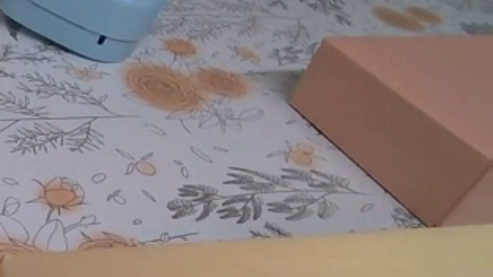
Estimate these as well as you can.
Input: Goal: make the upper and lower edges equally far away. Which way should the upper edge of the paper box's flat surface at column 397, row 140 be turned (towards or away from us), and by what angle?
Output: turn it 5° away from us
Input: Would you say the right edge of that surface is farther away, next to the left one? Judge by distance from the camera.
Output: no
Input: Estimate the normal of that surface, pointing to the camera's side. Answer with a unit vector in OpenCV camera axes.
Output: [-0.72, 0.08, -0.69]
